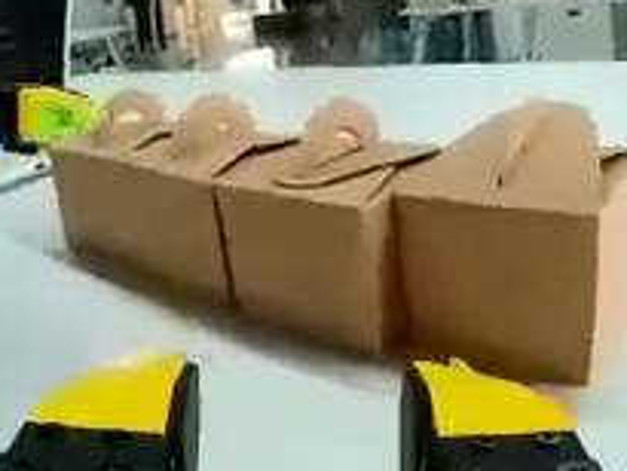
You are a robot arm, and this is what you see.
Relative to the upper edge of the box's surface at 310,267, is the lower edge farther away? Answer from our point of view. yes
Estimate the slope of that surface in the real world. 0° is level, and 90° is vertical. 90 degrees
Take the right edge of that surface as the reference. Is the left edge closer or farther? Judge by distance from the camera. farther
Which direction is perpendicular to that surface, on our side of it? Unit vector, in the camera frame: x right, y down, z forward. x=-0.62, y=0.37, z=-0.69
